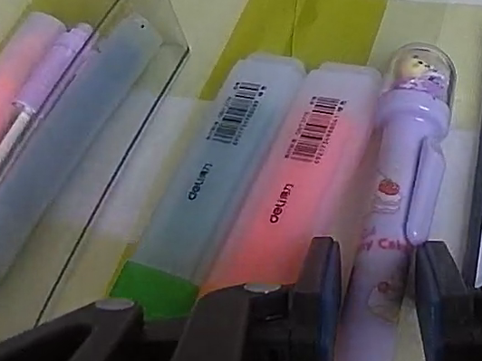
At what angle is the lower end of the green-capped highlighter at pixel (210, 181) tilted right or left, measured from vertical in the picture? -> 28° left.
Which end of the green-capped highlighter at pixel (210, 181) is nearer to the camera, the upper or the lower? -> The lower end.
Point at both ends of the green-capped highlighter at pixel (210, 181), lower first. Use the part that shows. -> (142, 313) and (282, 51)
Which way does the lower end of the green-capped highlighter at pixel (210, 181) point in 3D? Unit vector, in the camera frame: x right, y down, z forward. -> x=-0.42, y=0.82, z=-0.39
